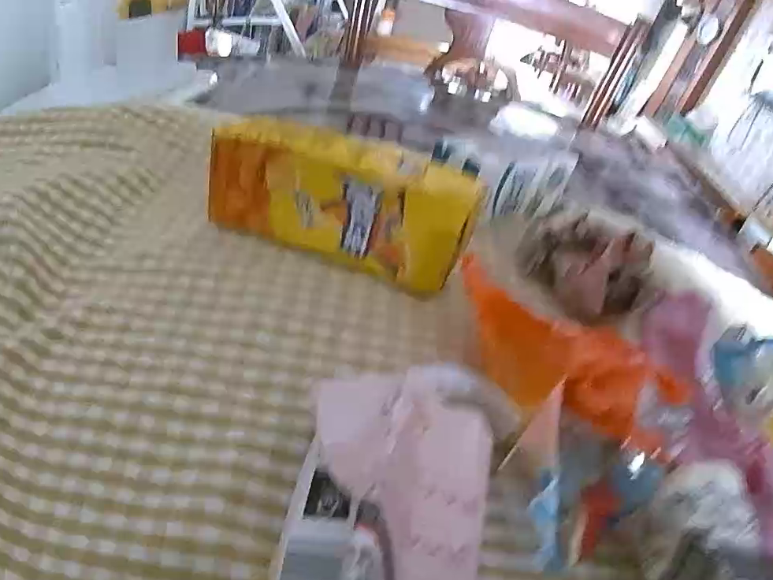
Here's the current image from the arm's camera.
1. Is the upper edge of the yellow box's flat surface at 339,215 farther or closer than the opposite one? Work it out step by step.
Normal (right, down, forward): (-0.33, 0.49, -0.81)
Result: Closer
